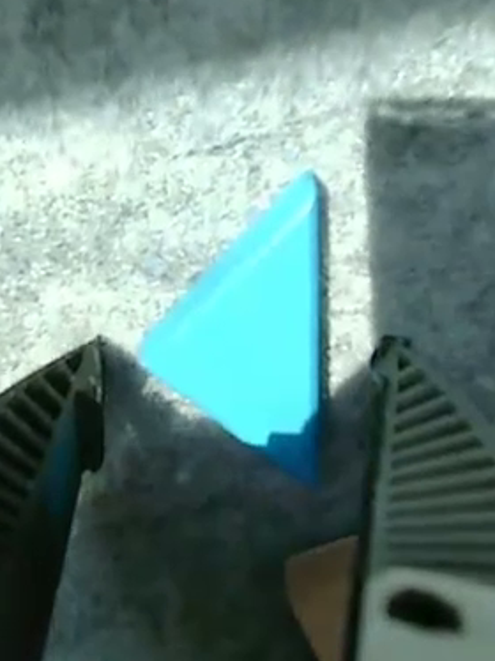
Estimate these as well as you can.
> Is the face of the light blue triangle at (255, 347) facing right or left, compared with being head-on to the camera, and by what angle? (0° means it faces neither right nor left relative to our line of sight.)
4° right.
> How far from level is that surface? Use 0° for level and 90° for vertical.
2°.
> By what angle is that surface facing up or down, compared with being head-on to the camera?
28° down.
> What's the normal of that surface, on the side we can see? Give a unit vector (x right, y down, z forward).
x=0.06, y=0.46, z=-0.89
